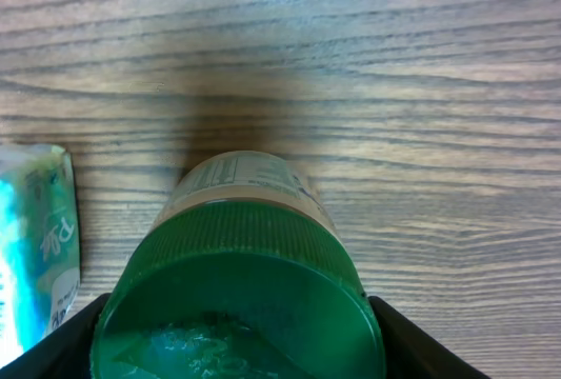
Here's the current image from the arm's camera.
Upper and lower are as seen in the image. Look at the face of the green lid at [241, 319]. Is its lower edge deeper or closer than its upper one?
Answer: deeper
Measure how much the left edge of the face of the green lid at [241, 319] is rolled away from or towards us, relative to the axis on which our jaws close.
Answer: towards us by 2 degrees
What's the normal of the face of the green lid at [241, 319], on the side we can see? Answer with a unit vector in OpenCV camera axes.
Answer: [0.11, 0.19, -0.97]
